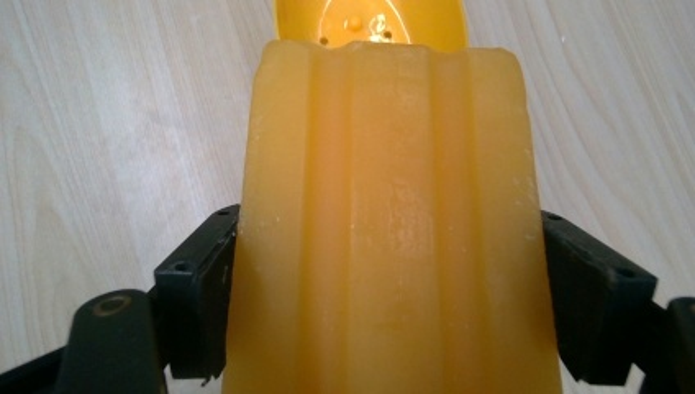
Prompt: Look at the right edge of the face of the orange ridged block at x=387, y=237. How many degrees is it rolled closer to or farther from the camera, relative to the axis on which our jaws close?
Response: 0°.

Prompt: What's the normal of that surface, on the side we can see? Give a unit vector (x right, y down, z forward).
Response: x=0.02, y=-0.21, z=-0.98

